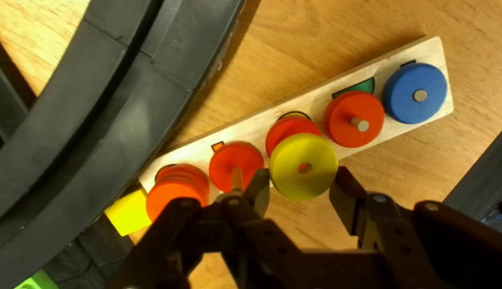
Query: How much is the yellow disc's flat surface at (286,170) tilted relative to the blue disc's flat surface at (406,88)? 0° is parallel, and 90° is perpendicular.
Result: 3°
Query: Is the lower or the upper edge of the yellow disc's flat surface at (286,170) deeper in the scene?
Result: Lower
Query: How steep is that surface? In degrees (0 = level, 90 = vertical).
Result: 3°
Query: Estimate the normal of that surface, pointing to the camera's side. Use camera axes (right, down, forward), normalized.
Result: (0.07, 0.29, -0.95)
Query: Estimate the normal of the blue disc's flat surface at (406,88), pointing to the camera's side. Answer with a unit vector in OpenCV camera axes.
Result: (0.07, 0.34, -0.94)
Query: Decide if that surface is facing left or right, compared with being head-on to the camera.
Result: Right
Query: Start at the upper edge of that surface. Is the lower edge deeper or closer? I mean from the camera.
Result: Deeper
